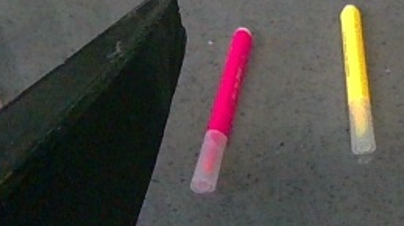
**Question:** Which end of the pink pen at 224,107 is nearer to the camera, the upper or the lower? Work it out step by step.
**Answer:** Ends: lower 200,193; upper 246,28
Axis, upper to lower (right, down, forward): [-0.22, 0.80, -0.56]
Result: the lower end

